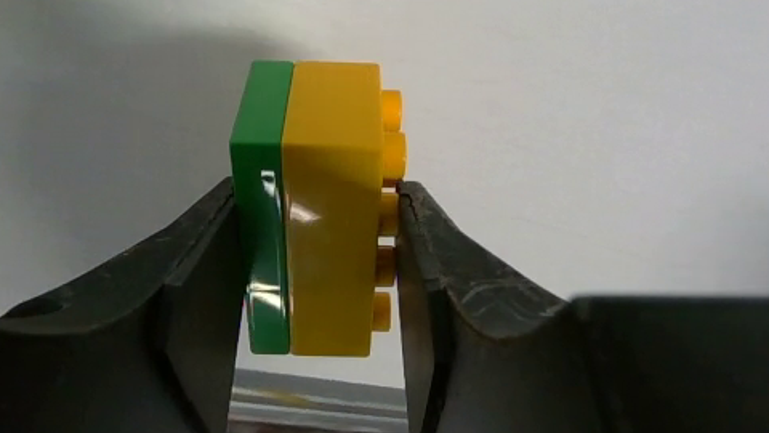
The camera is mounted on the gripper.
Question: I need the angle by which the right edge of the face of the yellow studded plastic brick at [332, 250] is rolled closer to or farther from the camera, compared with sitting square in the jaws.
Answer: Farther by 2°

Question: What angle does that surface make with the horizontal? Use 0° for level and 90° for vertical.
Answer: 15°

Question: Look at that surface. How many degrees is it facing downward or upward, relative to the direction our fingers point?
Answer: Up by 19°

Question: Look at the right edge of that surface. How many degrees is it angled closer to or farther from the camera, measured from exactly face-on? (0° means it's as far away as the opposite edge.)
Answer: 0°

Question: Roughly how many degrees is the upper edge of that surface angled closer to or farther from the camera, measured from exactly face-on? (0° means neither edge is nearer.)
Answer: Closer by 43°

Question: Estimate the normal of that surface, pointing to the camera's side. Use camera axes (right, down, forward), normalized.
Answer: (0.07, 0.65, -0.76)

